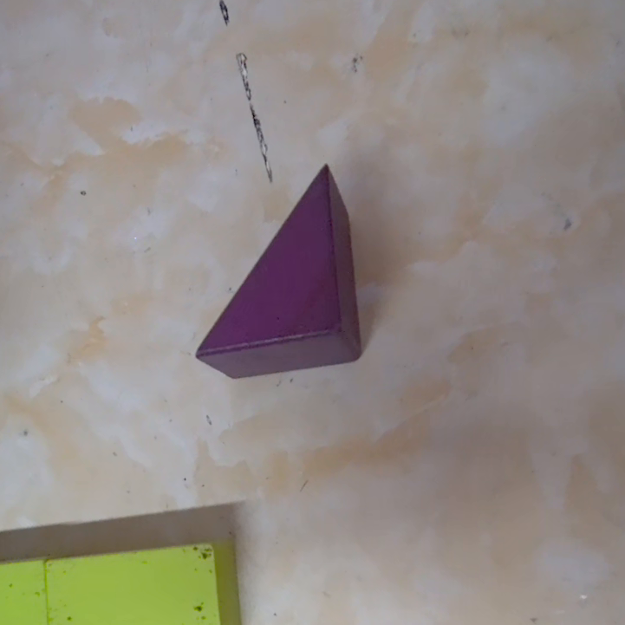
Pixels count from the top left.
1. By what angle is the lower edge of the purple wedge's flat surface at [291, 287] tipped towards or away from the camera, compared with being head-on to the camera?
22 degrees towards
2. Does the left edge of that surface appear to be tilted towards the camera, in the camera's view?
no
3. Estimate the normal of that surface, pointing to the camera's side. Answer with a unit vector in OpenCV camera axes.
(-0.24, -0.33, -0.91)
